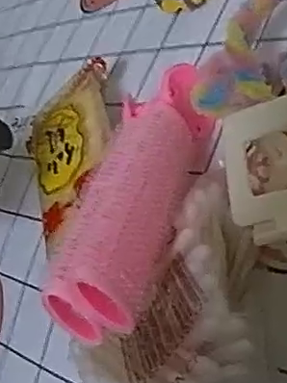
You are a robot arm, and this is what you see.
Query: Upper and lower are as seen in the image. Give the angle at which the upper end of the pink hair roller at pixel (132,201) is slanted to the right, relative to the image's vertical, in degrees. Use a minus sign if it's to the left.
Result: 23
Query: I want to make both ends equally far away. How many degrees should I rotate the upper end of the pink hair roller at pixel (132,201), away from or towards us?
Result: turn it 48 degrees towards us
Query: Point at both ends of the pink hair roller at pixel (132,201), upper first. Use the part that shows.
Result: (196,67) and (79,338)
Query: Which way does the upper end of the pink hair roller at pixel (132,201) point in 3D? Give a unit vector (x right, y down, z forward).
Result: [0.29, -0.63, 0.72]
